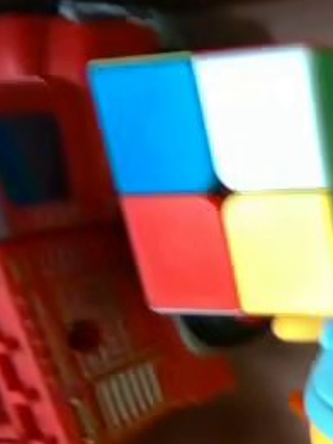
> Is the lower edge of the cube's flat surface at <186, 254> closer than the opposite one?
no
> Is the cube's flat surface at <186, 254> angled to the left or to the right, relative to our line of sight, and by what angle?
left by 43 degrees
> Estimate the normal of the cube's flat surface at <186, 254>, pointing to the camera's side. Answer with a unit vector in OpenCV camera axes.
x=-0.69, y=0.19, z=-0.70
